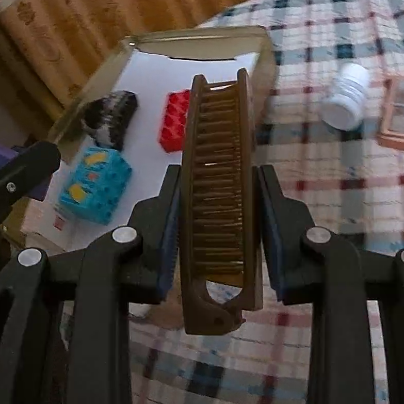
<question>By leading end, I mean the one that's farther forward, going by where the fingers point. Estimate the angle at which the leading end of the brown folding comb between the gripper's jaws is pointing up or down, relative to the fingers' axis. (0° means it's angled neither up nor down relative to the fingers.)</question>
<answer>40° up.</answer>
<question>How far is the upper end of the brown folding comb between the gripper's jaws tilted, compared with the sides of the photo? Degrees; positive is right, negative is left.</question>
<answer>0</answer>
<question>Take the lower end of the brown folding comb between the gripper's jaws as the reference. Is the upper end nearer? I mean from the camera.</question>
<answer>No.</answer>
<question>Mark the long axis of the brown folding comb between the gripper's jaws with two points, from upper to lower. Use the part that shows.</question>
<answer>x=218, y=68 and x=219, y=335</answer>
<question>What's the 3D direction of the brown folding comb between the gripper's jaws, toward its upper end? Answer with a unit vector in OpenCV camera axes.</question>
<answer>[0.02, -0.96, 0.27]</answer>
